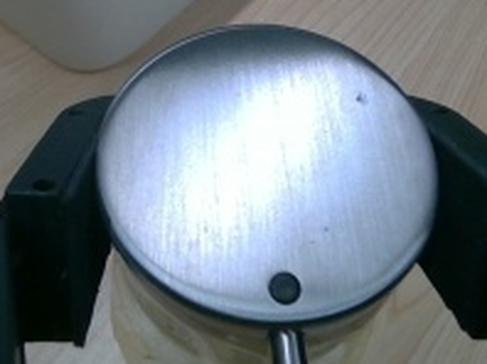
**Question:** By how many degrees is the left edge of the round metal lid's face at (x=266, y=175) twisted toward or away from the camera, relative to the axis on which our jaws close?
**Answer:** 0°.

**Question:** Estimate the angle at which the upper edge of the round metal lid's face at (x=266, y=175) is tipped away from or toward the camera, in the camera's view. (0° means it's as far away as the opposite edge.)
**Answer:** 28° away from the camera.

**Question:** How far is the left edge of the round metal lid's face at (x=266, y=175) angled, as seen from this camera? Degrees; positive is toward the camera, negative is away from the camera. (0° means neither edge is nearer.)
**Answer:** 8

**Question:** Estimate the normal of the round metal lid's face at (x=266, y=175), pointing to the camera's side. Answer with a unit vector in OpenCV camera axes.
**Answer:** x=0.08, y=-0.45, z=-0.89

